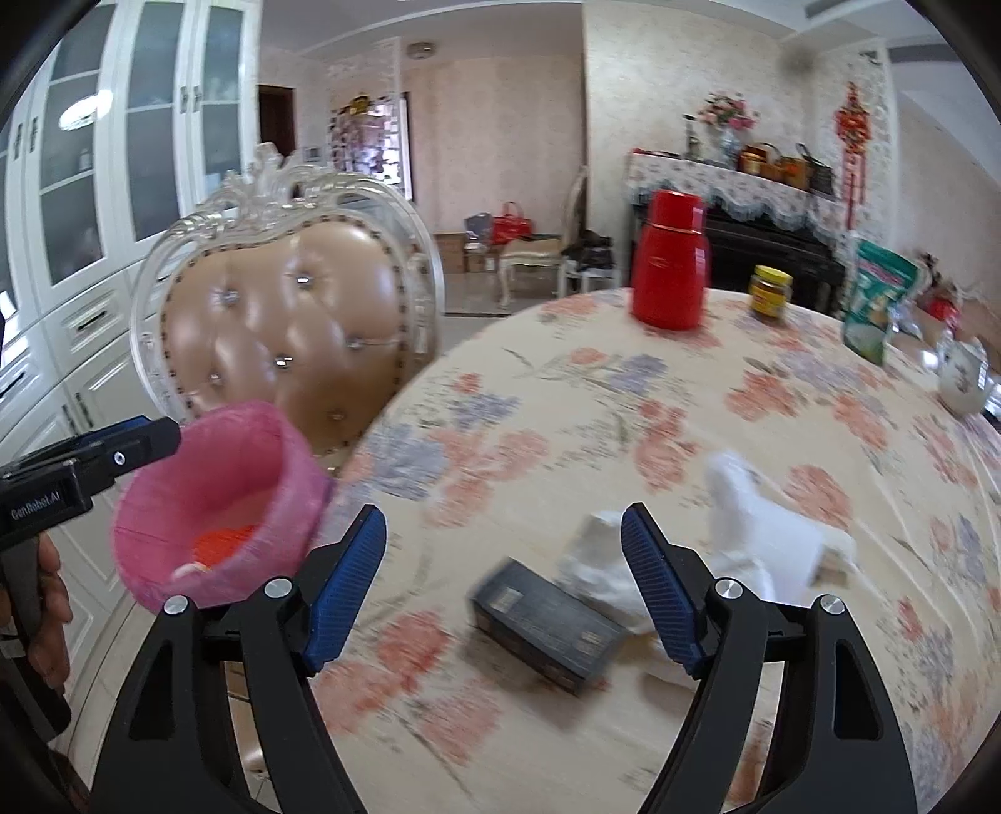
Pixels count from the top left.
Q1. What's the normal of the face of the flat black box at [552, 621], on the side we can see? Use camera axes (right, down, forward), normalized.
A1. [-0.05, -0.83, -0.56]

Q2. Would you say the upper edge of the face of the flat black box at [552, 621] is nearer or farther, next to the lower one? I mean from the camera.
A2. farther

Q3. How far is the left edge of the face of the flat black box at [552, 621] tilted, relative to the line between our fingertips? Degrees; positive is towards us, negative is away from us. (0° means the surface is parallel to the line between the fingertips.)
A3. -3

